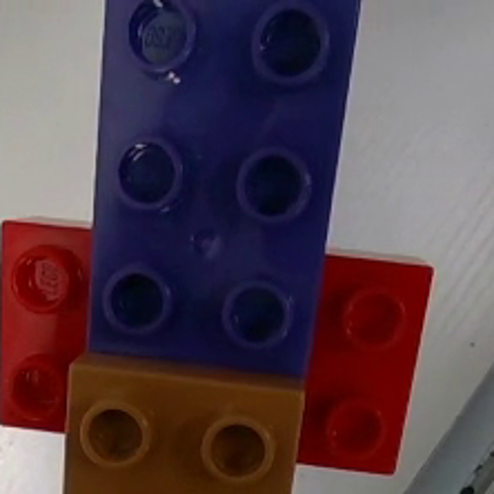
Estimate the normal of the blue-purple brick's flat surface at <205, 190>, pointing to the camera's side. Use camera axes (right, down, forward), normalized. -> x=0.00, y=0.00, z=-1.00
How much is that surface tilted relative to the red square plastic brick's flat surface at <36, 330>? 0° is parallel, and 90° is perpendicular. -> 8°.
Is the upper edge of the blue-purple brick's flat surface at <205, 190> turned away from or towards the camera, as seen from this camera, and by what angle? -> 3° away from the camera.
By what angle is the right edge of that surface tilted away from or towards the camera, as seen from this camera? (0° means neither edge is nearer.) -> 3° towards the camera.
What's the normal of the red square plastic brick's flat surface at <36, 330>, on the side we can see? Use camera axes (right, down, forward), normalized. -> x=-0.13, y=-0.06, z=-0.99
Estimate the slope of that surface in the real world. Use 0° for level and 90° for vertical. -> 18°.
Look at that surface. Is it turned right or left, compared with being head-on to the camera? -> Left.
